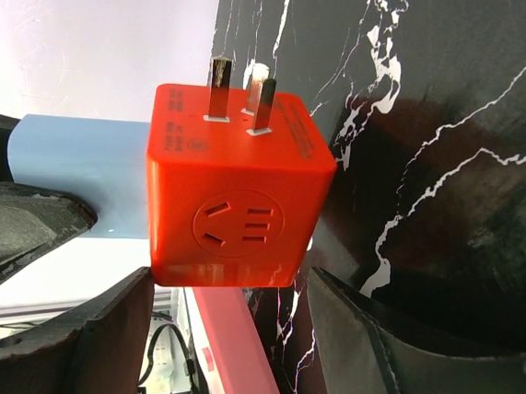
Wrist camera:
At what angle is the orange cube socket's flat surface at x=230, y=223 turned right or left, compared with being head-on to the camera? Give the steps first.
Normal (right, down, forward): [0.16, 0.59, -0.79]
Result: 7° right
